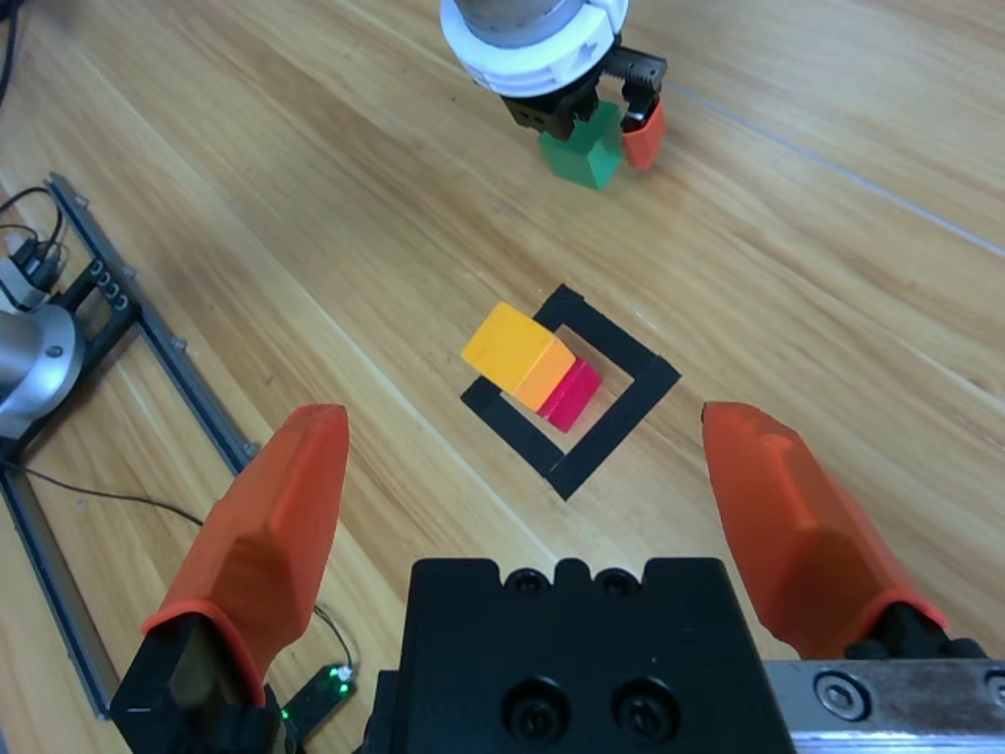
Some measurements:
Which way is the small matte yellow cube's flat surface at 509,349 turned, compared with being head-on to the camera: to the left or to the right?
to the left
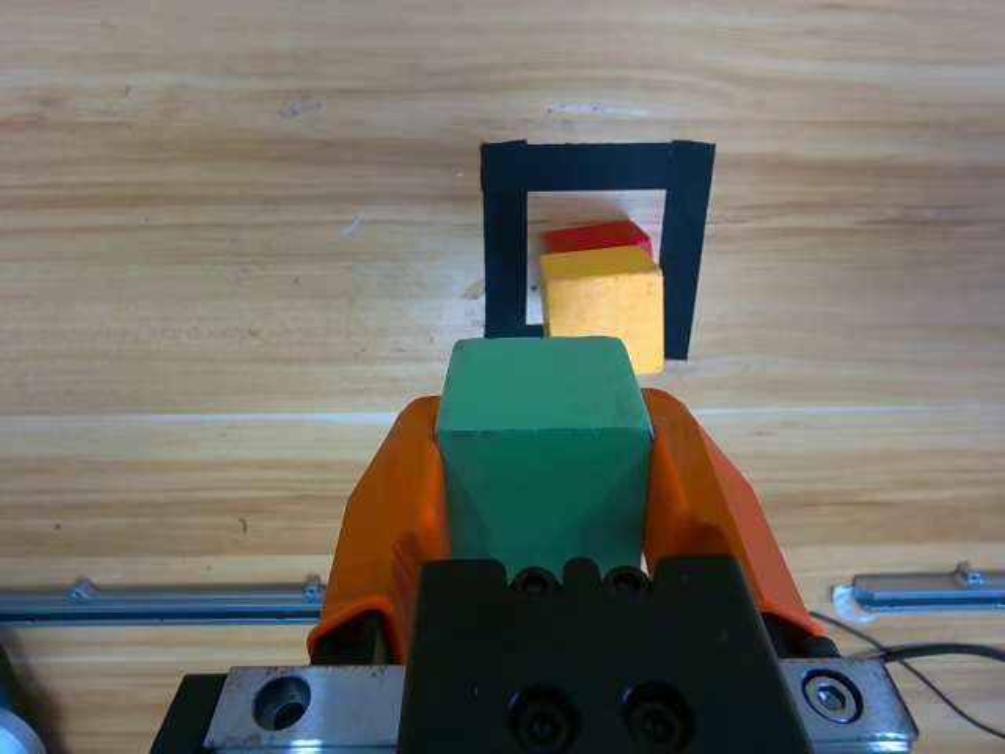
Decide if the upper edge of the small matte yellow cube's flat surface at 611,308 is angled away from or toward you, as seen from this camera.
toward me
